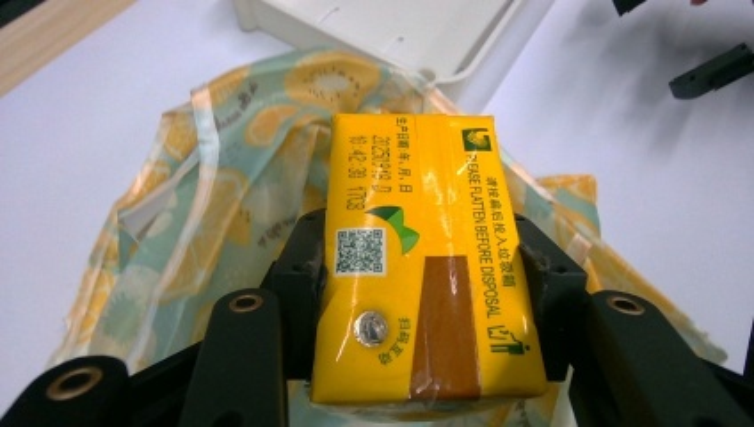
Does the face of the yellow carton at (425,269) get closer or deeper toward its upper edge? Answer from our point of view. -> Deeper
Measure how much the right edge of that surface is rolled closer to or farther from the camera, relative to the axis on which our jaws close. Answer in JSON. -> {"direction": "farther", "degrees": 2}
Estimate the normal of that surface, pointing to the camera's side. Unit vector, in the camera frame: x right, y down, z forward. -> x=0.04, y=-0.52, z=-0.85
